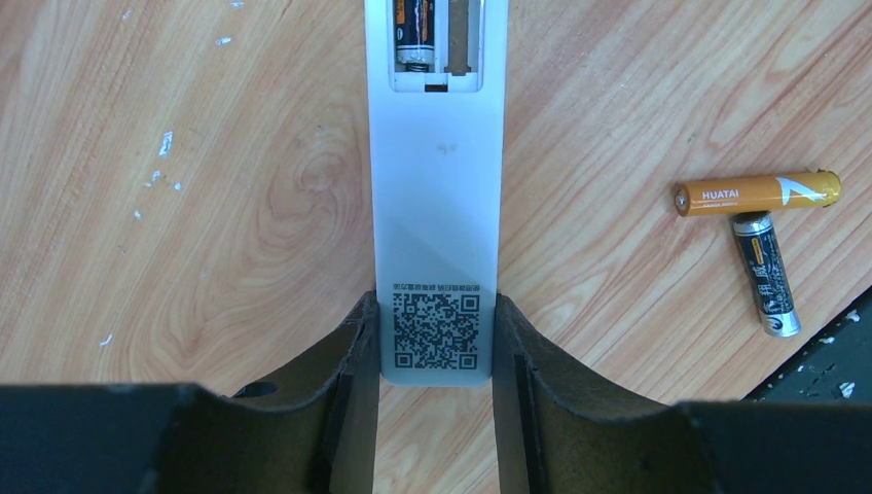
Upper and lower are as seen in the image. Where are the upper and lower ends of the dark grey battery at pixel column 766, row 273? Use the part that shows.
column 748, row 212 and column 785, row 336
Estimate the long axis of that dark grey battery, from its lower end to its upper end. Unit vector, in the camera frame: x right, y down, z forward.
(-0.43, -0.87, -0.21)
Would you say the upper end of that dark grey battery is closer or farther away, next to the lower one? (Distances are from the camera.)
closer
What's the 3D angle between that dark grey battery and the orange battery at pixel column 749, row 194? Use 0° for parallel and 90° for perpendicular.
71 degrees
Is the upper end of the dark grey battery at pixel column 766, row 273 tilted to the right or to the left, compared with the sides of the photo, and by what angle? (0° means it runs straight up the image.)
left by 17 degrees
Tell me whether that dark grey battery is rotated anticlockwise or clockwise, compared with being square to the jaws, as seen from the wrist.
anticlockwise
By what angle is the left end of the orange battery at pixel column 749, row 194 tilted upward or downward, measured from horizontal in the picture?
down by 5 degrees
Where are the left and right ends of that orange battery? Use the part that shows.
column 674, row 201 and column 839, row 186
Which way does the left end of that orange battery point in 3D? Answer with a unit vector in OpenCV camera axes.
(-0.99, 0.09, 0.10)
